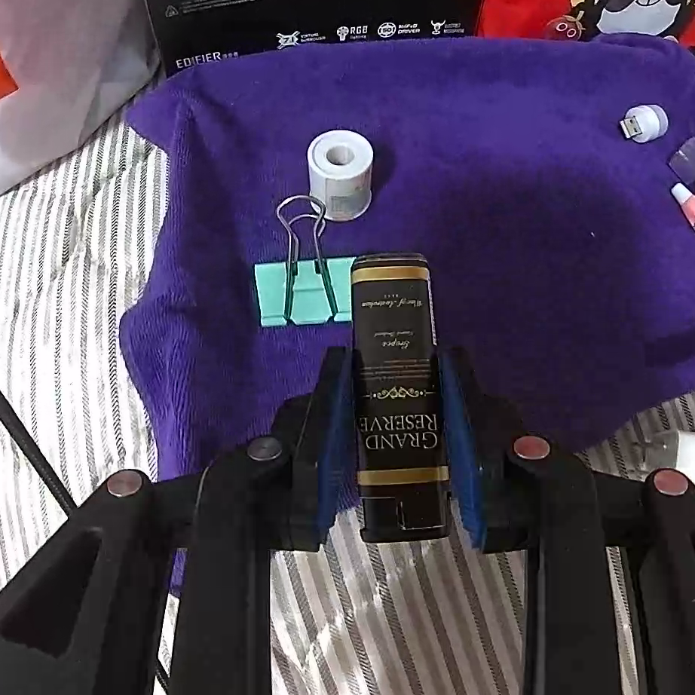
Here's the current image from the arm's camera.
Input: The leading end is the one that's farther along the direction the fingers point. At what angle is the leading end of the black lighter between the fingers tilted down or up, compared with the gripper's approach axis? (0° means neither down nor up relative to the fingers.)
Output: Up by 51°
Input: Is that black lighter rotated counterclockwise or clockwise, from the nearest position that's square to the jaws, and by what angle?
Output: Counterclockwise by 3°
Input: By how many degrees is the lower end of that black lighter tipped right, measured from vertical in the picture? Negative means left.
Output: 3
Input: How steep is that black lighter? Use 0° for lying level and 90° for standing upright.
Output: 6°
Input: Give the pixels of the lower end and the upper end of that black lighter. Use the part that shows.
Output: column 403, row 541 and column 390, row 253
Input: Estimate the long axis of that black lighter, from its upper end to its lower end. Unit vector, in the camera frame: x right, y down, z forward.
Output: x=0.01, y=0.98, z=-0.19
